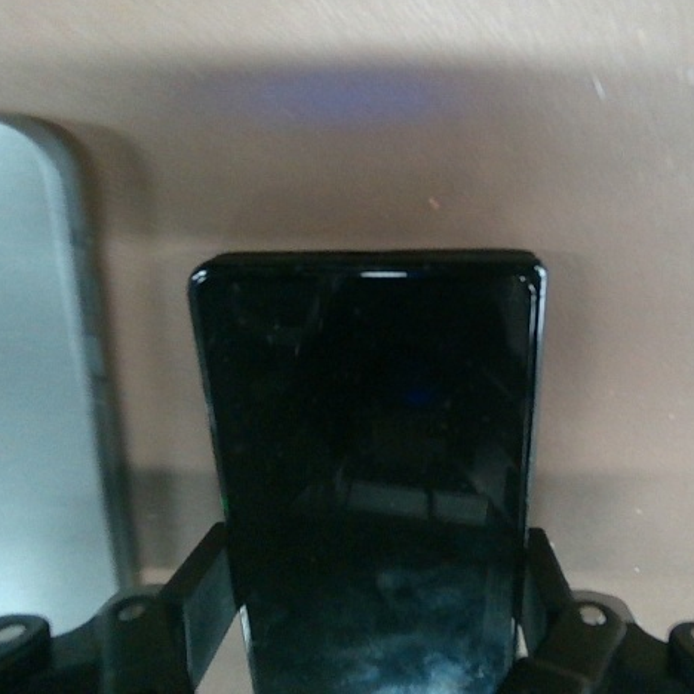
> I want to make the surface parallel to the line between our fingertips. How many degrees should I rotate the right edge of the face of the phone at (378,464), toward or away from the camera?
Turn it 3° away from the camera
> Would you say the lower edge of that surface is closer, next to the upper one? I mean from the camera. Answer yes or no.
No
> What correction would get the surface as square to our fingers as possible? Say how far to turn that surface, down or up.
Turn it 11° up
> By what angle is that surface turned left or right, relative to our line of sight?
7° left
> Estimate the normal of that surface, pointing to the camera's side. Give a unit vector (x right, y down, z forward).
[-0.16, 0.31, -0.94]
